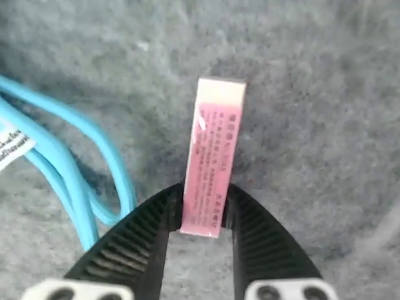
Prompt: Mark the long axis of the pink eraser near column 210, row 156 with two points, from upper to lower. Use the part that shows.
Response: column 222, row 78 and column 199, row 235

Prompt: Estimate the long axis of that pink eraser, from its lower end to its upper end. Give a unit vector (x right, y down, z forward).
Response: (0.12, -0.93, -0.34)

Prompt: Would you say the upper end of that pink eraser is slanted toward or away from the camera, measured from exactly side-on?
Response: toward the camera

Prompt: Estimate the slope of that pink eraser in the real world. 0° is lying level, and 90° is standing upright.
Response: 1 degree

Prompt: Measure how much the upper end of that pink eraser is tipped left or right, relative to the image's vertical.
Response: 8 degrees right

